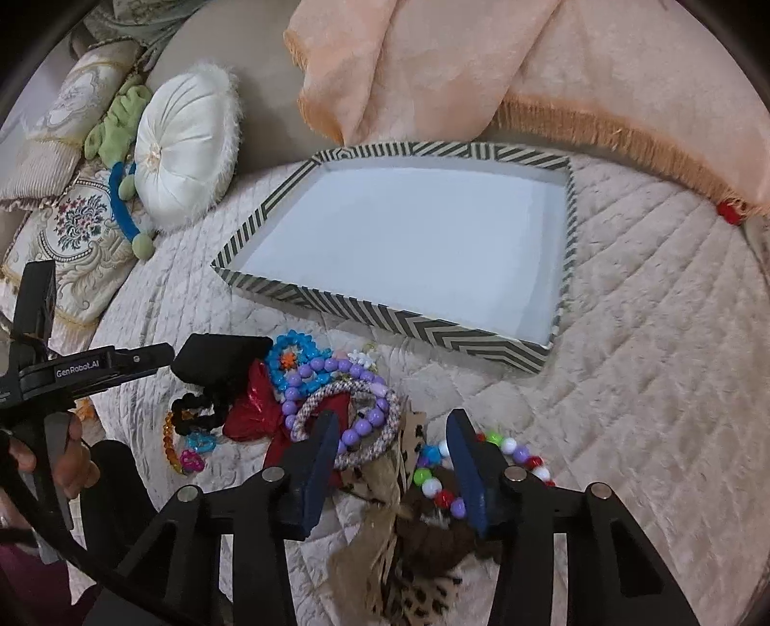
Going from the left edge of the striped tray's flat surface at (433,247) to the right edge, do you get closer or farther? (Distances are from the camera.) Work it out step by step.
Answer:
Normal (right, down, forward): x=-0.28, y=-0.55, z=-0.78
Result: Closer.
